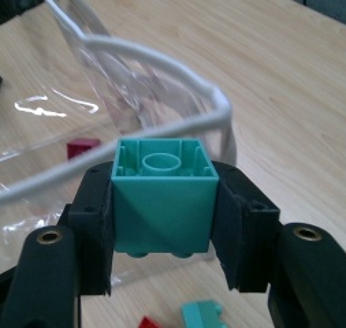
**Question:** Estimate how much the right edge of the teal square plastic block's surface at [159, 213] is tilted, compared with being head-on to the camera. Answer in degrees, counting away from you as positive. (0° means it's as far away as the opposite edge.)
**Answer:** 3

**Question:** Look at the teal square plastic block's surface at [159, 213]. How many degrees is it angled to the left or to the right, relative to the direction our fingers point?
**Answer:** to the left by 1 degree

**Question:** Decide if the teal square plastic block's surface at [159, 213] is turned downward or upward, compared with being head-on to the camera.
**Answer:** downward

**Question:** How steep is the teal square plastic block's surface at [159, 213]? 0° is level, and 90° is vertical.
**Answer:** 48 degrees

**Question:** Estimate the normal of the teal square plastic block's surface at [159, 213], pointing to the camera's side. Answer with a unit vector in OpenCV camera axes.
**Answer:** [0.10, 0.30, -0.95]

